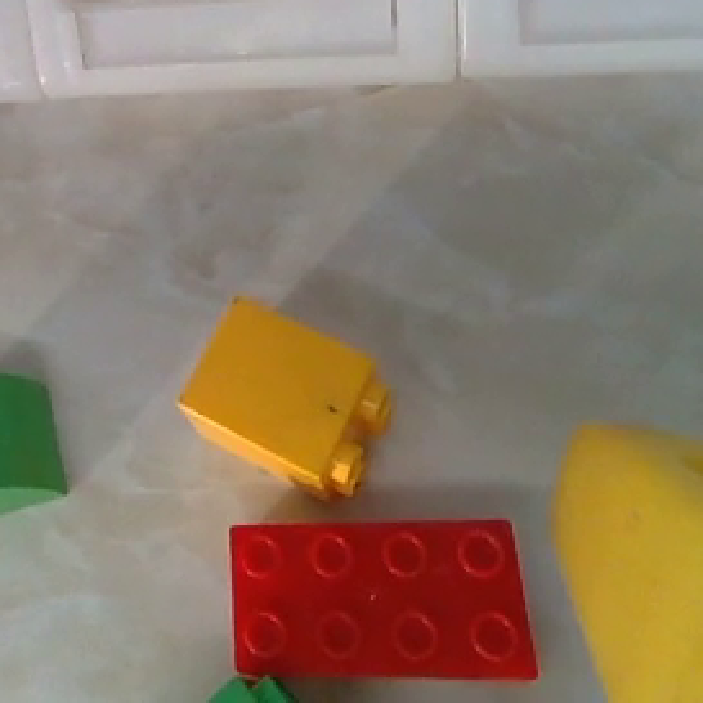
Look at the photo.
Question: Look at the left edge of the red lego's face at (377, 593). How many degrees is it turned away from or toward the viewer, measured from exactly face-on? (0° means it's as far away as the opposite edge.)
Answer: Away by 3 degrees

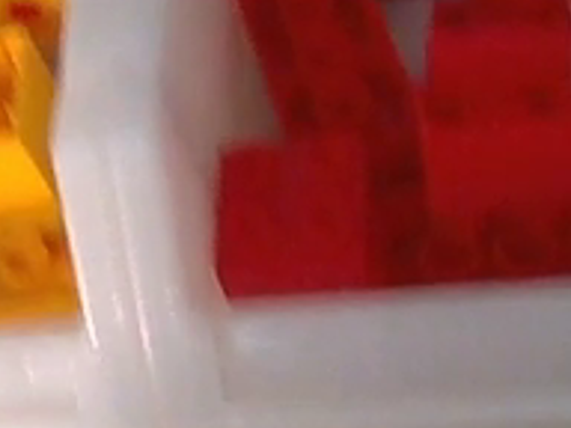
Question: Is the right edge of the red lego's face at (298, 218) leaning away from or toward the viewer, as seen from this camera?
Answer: Toward

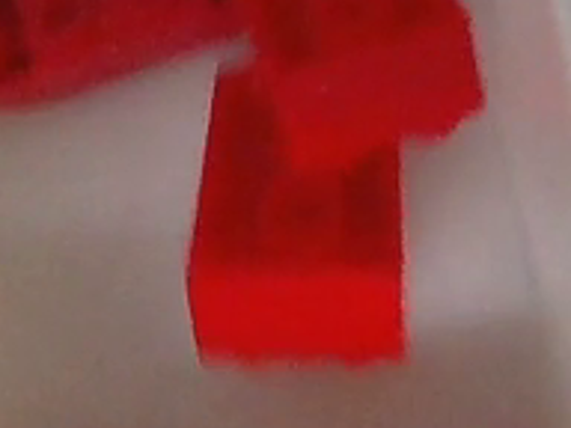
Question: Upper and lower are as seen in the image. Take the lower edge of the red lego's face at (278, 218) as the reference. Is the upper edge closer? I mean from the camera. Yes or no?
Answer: No

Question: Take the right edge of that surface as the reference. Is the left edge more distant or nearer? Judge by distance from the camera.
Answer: More distant

